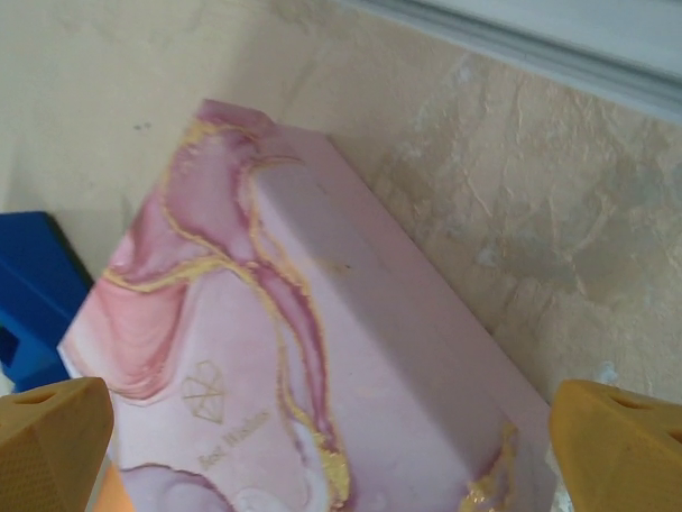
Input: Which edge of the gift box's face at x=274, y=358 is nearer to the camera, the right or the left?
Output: the right edge
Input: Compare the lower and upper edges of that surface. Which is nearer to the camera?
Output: the upper edge
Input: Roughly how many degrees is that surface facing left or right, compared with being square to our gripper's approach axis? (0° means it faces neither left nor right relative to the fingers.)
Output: left by 35 degrees
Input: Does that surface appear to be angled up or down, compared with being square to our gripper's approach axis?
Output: up
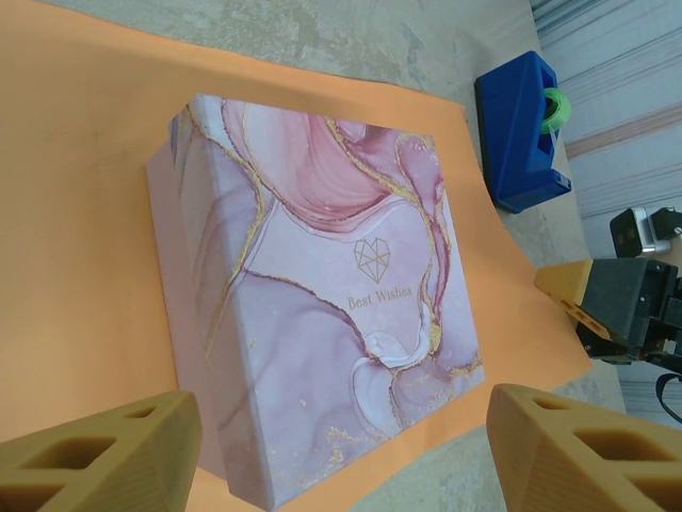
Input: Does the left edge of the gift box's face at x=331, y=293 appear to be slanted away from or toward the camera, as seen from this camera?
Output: toward the camera
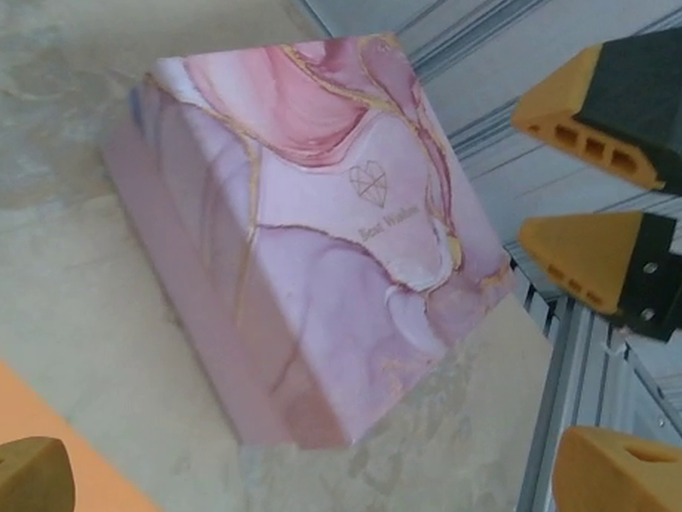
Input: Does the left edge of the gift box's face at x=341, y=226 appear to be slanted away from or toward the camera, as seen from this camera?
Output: toward the camera
